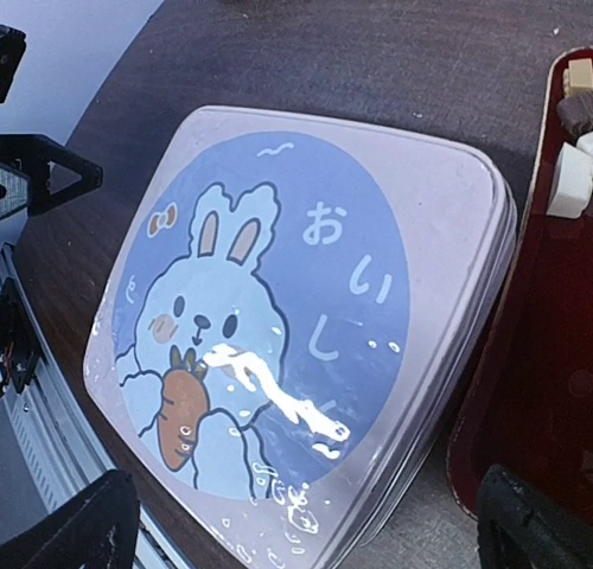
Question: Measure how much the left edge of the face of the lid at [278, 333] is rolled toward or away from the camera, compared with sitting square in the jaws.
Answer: Away by 30°.

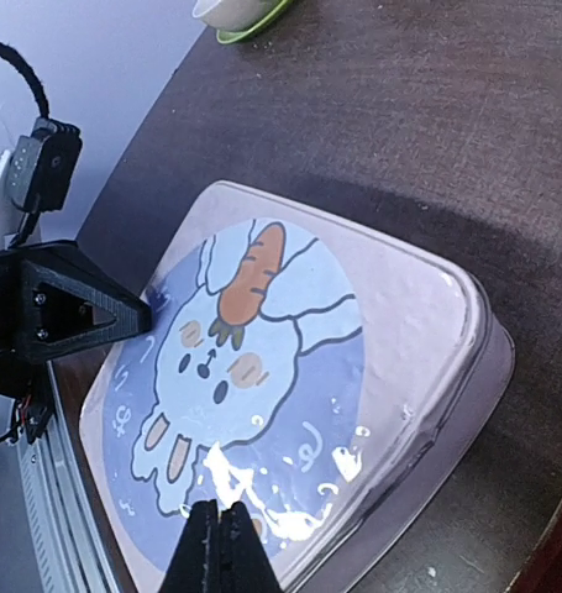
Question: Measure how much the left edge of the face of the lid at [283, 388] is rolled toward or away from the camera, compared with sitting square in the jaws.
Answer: Away by 45°.

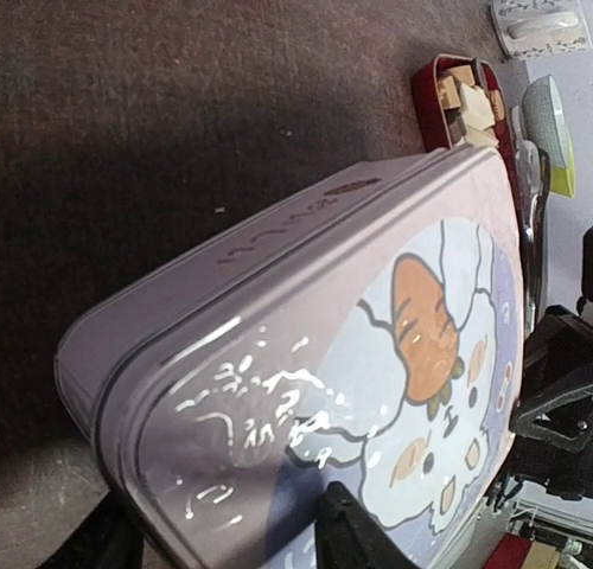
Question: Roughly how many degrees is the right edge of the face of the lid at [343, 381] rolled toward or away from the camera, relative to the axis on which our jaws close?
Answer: Away by 32°.

